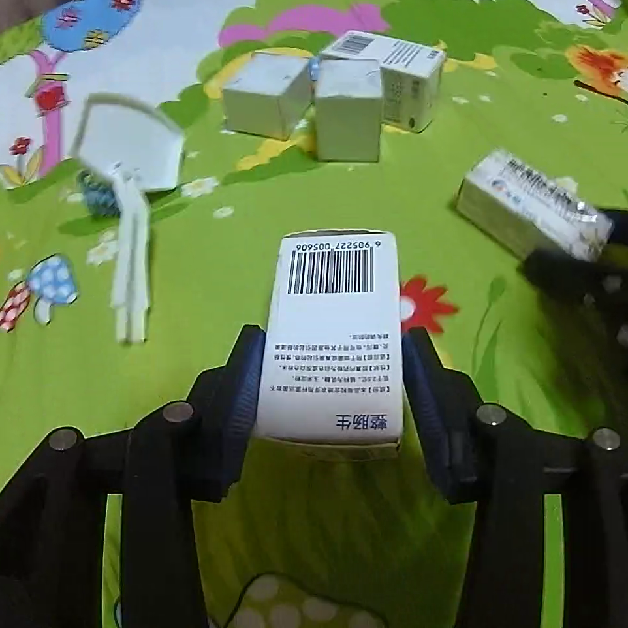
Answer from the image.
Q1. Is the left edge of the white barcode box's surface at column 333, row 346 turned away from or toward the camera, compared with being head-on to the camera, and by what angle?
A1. 4° away from the camera.

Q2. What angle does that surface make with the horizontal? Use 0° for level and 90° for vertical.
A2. 3°.

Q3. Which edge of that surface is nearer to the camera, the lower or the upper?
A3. The lower edge.

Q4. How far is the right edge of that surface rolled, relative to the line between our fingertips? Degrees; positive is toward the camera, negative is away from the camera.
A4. 5

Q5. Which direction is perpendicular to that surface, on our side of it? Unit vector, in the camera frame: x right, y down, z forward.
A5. [-0.11, -0.46, -0.88]

